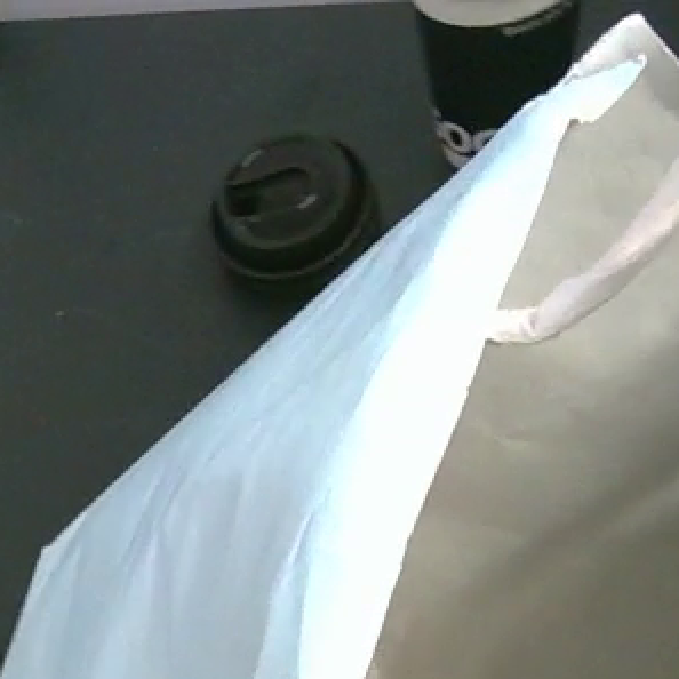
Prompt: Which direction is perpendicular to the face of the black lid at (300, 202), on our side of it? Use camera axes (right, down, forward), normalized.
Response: [-0.19, -0.51, -0.84]

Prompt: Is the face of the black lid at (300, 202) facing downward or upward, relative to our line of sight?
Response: upward

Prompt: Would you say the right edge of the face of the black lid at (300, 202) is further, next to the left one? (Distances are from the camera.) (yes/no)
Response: no

